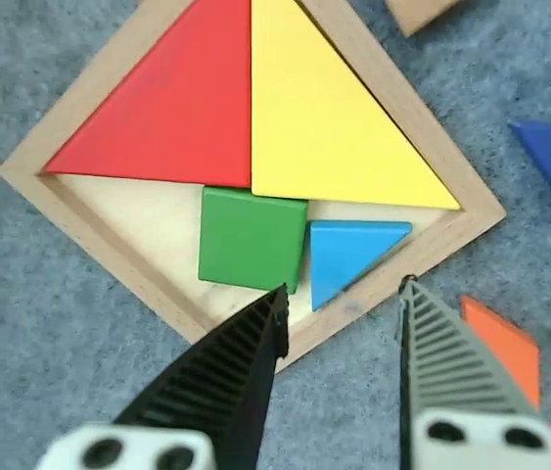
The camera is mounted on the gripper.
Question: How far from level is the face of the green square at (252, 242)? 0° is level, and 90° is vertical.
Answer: 1 degree.

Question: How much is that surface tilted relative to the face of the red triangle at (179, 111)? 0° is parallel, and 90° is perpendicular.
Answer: 2 degrees.

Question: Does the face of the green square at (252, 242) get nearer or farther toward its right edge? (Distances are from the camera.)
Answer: Nearer.

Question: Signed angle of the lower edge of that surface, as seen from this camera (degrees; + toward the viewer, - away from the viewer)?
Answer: -24

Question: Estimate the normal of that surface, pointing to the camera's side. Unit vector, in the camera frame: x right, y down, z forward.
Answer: (-0.13, 0.39, -0.91)

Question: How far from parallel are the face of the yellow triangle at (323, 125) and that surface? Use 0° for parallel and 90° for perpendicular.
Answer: 1 degree.

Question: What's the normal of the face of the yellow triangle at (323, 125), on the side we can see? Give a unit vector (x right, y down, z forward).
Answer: (-0.12, 0.37, -0.92)

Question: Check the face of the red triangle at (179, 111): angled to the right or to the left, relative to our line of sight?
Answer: To the left.

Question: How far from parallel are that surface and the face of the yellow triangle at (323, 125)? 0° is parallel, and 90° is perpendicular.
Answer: 2 degrees.

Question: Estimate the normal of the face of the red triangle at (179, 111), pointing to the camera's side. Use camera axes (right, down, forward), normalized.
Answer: (-0.16, 0.38, -0.91)

